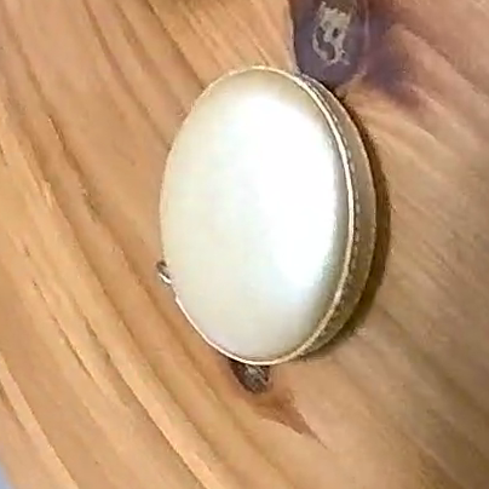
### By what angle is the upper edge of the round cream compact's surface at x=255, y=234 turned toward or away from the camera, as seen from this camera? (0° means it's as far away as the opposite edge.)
4° away from the camera

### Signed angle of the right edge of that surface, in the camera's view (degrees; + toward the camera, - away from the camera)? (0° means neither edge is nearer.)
28

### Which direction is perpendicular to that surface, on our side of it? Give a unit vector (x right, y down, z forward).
[-0.49, -0.05, -0.87]

